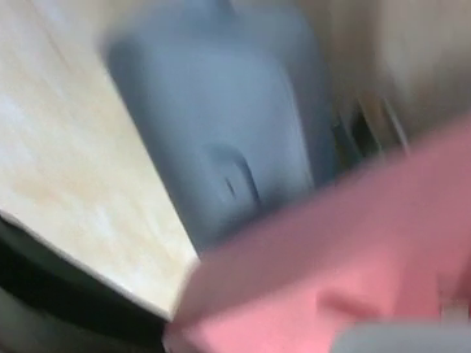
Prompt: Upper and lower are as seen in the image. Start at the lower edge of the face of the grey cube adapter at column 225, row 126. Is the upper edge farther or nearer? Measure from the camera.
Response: nearer

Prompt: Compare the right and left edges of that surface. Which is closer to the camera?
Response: right

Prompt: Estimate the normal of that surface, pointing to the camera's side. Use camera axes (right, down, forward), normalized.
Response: [-0.36, 0.56, -0.75]

